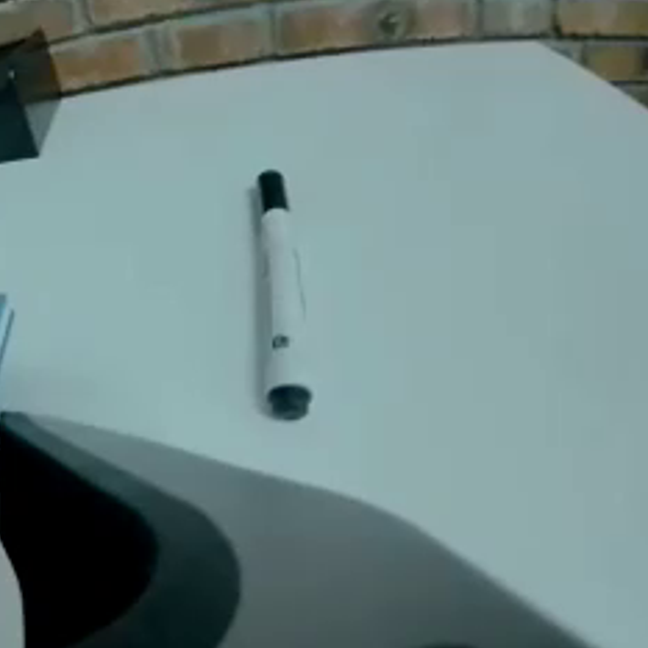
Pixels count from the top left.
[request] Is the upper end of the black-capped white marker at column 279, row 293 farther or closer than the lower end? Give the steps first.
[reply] Ends: upper column 268, row 170; lower column 279, row 421
Axis, lower to upper (right, down, forward): [-0.08, -0.77, 0.64]
Result: farther
